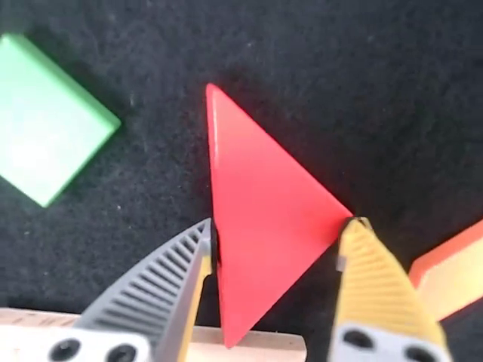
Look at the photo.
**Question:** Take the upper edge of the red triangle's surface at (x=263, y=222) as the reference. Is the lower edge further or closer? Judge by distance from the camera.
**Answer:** further

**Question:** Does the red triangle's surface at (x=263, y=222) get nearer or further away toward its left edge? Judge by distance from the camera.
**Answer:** nearer

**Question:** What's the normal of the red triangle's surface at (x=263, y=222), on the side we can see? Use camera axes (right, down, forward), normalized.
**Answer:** x=0.09, y=0.38, z=-0.92

